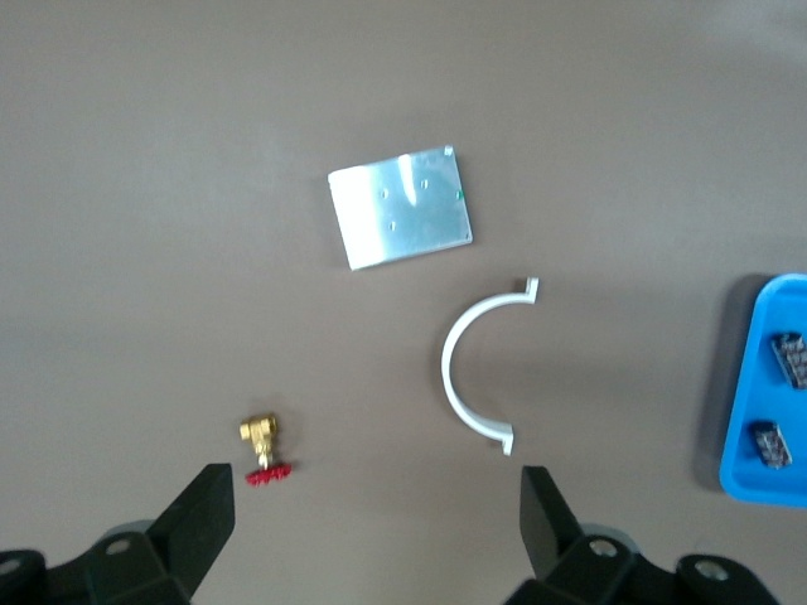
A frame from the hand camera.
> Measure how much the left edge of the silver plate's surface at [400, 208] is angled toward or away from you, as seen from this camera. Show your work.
Normal (right, down, forward): x=0.01, y=0.14, z=-0.99
Result: 0°
